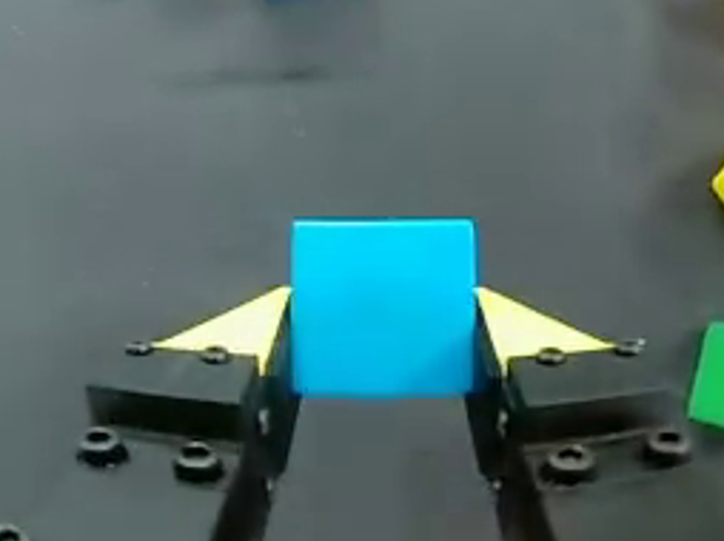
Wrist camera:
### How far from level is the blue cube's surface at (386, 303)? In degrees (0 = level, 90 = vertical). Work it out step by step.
Normal (right, down, forward): [-0.01, -0.07, -1.00]
Up: [-0.08, -0.08, -0.99]
Result: 4 deg.

